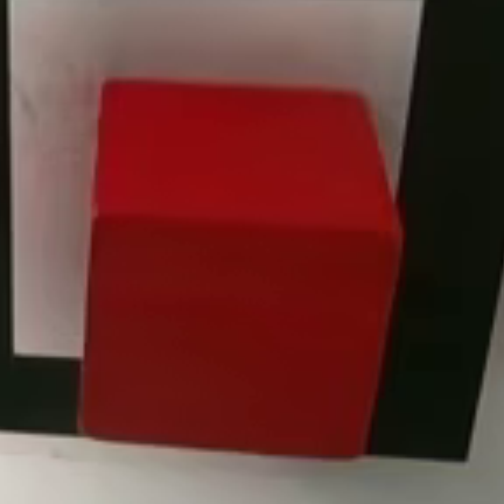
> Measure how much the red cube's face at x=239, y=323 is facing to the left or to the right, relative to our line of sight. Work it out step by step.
Normal (right, down, forward): (0.06, 0.52, -0.85)
Result: 3 degrees right
